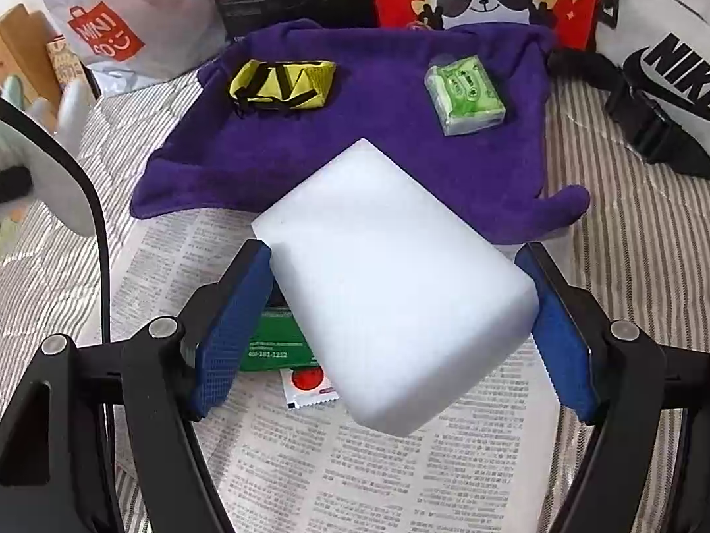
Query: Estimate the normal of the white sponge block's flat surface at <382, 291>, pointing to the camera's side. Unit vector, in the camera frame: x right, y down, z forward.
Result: (-0.38, -0.29, -0.88)
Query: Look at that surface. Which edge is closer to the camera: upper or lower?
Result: lower
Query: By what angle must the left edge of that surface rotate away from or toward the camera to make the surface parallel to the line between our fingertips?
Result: turn it toward the camera by 18 degrees
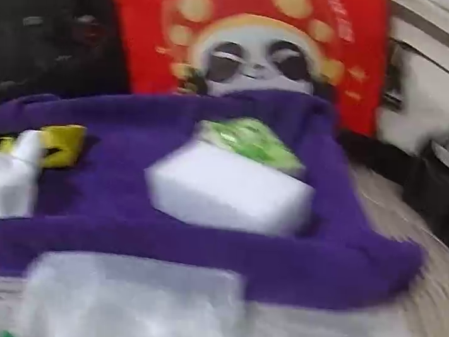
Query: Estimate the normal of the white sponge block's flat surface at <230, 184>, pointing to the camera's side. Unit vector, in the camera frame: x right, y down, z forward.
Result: (-0.03, -0.83, -0.55)
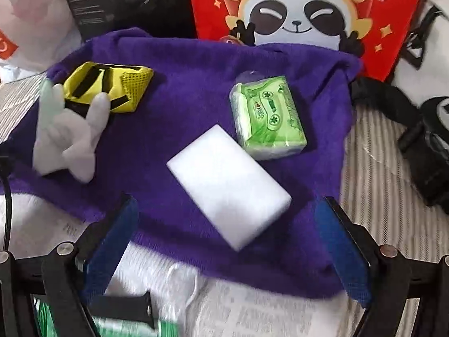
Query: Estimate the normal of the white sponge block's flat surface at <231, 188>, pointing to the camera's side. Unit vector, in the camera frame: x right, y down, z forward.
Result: (-0.19, -0.38, -0.90)
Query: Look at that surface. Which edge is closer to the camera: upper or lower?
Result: lower
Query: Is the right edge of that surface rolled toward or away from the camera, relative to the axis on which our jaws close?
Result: toward
